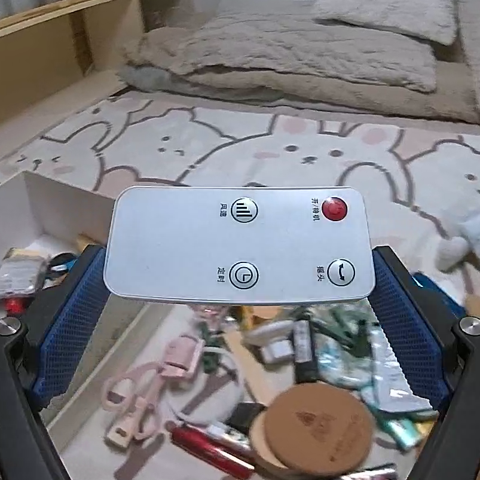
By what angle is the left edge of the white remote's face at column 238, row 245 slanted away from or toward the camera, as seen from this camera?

away from the camera by 1 deg

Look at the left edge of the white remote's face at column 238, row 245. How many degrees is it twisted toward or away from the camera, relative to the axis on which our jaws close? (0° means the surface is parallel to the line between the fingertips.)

away from the camera by 1 deg

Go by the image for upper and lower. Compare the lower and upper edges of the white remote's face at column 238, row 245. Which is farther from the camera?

the upper edge

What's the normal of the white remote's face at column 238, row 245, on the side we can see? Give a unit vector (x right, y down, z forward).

x=-0.01, y=-0.31, z=-0.95

